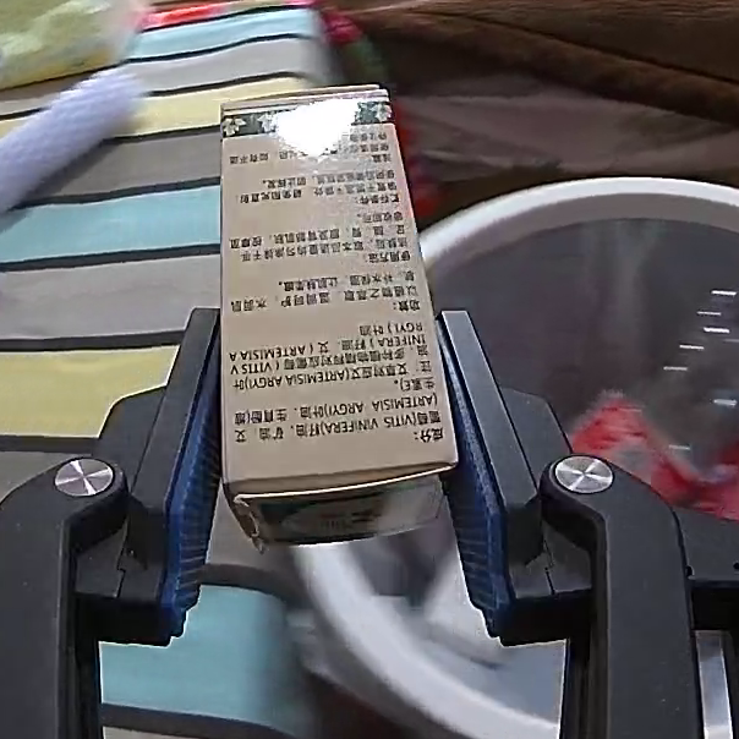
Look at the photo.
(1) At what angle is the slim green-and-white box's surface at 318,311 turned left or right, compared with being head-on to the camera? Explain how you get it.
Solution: Normal (right, down, forward): [-0.02, -0.42, -0.91]
Result: 5 deg left
